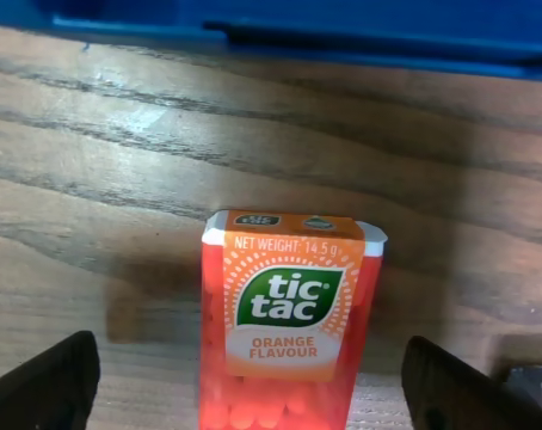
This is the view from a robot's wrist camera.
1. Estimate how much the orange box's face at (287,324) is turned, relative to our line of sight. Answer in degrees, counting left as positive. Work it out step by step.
Normal (right, down, forward): x=0.03, y=0.33, z=-0.94
Result: -4
